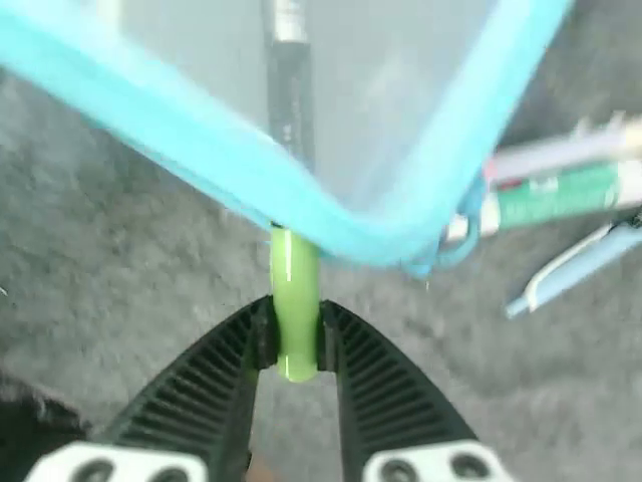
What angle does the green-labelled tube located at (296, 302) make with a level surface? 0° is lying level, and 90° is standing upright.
3°
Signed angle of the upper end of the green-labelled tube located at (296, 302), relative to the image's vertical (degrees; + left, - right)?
2
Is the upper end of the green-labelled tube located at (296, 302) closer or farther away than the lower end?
Closer
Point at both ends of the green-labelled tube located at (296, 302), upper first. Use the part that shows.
(293, 226) and (299, 381)
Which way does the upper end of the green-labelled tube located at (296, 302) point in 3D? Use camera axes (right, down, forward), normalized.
x=-0.02, y=-0.94, z=-0.35
